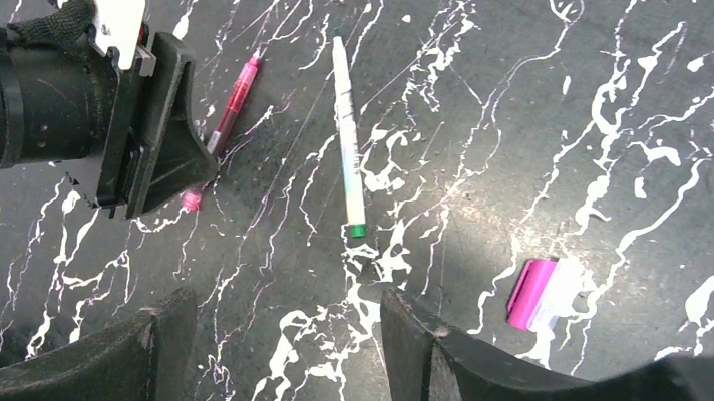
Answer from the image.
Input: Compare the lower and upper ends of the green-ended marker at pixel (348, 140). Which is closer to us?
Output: Lower
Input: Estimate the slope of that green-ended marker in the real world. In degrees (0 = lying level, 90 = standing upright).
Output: 1°
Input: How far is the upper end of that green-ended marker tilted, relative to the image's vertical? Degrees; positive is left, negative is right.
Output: 6
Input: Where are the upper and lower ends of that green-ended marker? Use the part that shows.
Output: (337, 35) and (358, 237)
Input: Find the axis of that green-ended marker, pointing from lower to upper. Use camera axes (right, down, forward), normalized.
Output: [-0.11, -0.98, 0.15]
